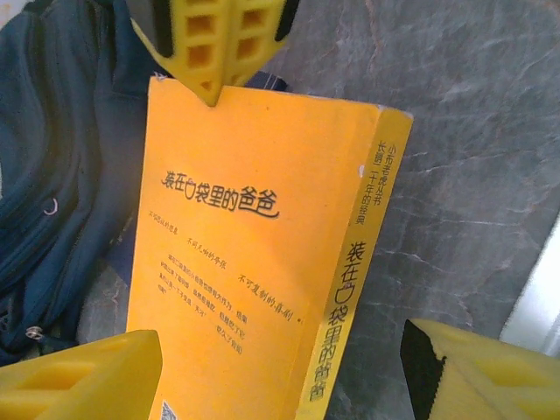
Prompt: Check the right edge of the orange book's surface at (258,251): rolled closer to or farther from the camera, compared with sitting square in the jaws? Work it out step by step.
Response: Normal (right, down, forward): [-0.69, 0.05, -0.73]
Line between the fingertips: [1.00, -0.02, -0.01]
Result: closer to the camera

